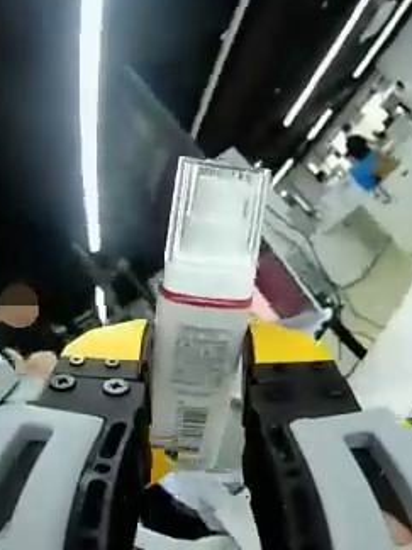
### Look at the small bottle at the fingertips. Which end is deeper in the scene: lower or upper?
lower

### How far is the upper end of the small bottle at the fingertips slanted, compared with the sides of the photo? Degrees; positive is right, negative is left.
8

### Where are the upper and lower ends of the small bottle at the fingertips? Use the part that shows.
column 221, row 163 and column 181, row 464

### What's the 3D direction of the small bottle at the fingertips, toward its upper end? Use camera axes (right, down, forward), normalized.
x=0.12, y=-0.95, z=-0.30

